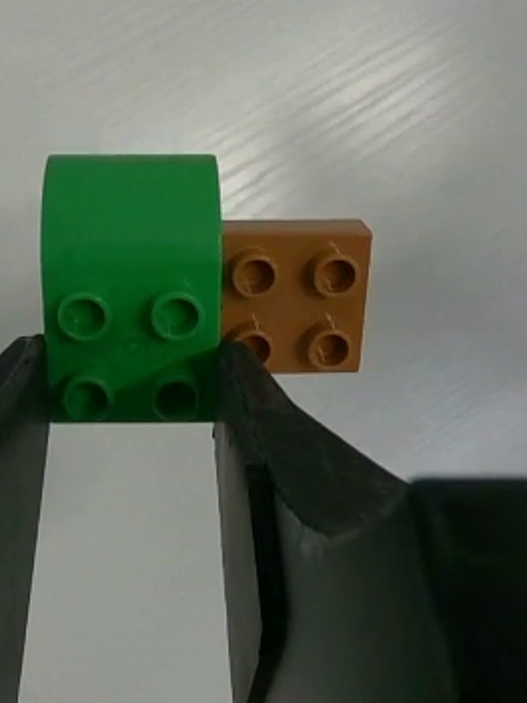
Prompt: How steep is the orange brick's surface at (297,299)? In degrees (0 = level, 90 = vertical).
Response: 15 degrees

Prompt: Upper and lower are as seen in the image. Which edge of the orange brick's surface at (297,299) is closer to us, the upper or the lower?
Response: Upper

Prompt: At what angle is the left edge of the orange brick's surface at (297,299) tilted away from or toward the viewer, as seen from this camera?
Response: 15 degrees toward

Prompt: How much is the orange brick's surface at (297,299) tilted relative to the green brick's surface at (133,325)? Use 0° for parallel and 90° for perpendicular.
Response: 4 degrees

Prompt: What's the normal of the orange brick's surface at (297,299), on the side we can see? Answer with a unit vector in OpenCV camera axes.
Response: x=0.21, y=0.37, z=-0.91

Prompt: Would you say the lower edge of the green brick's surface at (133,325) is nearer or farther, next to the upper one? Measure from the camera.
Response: Farther

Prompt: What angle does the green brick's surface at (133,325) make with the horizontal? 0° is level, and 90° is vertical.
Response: 19 degrees

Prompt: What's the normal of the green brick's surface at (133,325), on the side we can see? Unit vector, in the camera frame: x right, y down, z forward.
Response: x=0.16, y=0.42, z=-0.89

